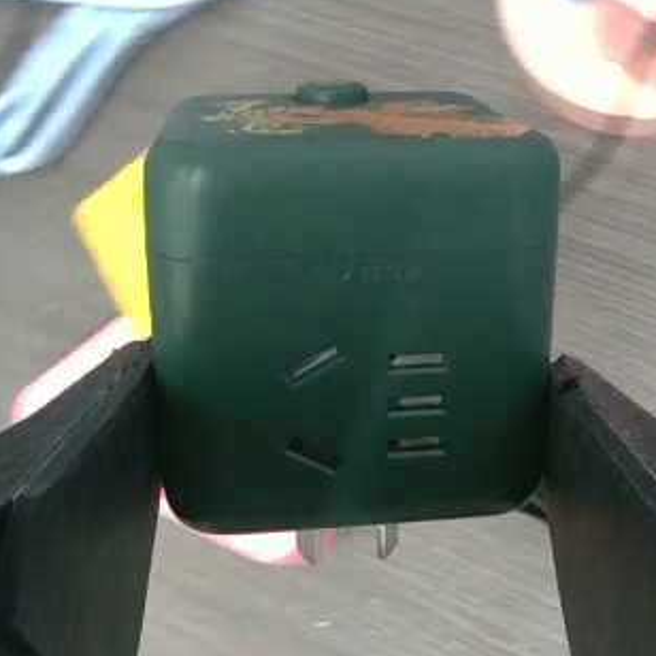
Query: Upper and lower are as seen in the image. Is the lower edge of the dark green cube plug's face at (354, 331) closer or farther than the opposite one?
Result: farther
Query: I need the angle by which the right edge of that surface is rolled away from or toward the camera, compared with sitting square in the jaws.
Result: 6 degrees away from the camera
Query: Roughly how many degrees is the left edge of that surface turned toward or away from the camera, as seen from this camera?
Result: 5 degrees toward the camera
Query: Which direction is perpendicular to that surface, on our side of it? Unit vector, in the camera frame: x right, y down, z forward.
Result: x=0.05, y=0.30, z=-0.95
